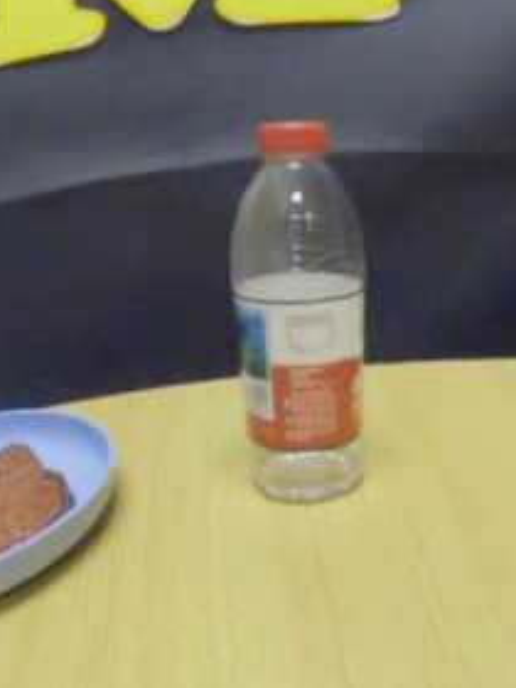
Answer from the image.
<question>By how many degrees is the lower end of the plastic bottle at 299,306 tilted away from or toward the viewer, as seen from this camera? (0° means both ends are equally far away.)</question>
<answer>10° away from the viewer.</answer>
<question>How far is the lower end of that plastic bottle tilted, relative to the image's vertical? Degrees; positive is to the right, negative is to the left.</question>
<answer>2</answer>
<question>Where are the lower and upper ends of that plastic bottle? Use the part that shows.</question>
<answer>307,500 and 292,121</answer>
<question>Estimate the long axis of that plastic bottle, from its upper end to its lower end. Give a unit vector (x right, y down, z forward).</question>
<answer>x=0.06, y=0.97, z=0.21</answer>
